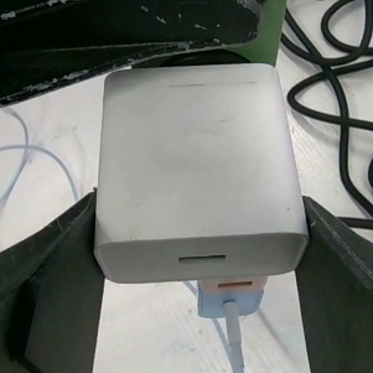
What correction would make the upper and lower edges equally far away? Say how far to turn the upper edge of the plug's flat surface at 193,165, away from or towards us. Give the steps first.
Normal (right, down, forward): x=-0.05, y=-0.43, z=-0.90
Result: Turn it towards us by 28°.
